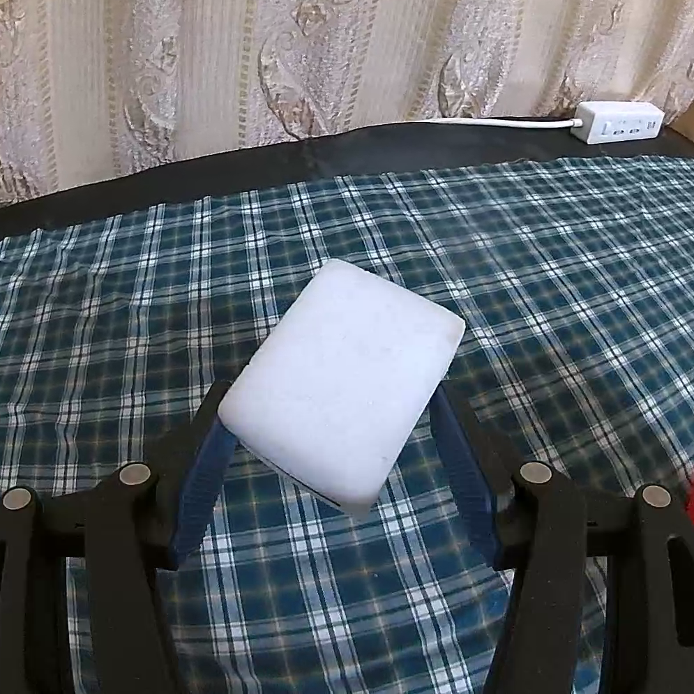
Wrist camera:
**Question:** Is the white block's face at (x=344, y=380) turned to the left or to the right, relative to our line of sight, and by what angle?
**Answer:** right by 4 degrees

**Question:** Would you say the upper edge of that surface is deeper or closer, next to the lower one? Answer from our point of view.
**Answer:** deeper

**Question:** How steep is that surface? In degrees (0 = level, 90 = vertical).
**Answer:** 10 degrees

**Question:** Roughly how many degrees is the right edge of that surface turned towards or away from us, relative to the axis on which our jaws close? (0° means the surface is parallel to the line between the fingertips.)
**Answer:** away by 2 degrees

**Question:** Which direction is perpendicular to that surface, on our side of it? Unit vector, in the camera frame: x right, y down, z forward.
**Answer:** [0.07, -0.46, -0.88]

